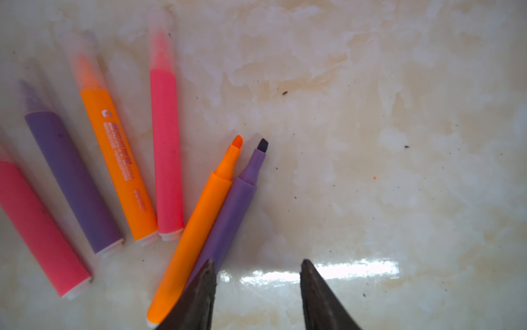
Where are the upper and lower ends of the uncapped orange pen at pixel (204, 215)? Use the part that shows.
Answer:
(241, 136) and (154, 325)
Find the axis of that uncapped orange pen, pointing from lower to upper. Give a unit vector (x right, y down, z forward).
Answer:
[0.44, -0.90, 0.00]
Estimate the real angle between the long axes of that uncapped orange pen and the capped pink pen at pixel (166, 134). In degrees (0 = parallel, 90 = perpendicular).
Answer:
31°
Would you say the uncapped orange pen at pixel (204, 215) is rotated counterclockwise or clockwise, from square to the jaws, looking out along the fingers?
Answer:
CW
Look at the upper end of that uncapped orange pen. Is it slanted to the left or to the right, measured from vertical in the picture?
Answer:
right
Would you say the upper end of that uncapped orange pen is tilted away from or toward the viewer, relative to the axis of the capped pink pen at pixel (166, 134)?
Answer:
toward
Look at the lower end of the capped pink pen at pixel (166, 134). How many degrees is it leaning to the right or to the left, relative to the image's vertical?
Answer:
right by 3°
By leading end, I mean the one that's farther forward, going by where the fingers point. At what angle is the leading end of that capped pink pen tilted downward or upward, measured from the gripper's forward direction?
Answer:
up by 62°
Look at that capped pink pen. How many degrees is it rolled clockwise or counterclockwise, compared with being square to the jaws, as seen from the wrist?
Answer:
CCW by 5°
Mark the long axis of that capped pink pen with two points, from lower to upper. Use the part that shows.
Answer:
(172, 240) and (159, 8)
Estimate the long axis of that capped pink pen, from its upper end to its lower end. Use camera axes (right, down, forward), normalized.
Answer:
[0.08, 1.00, -0.02]
